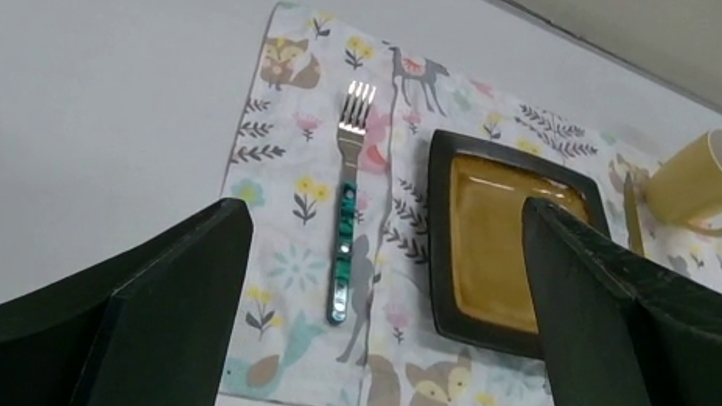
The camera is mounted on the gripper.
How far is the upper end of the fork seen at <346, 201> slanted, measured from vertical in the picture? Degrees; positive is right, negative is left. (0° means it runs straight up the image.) 4
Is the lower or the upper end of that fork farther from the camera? the upper end
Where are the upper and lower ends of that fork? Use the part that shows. <355, 81> and <338, 324>
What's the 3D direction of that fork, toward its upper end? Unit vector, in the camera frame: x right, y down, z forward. (0.04, -0.85, 0.53)
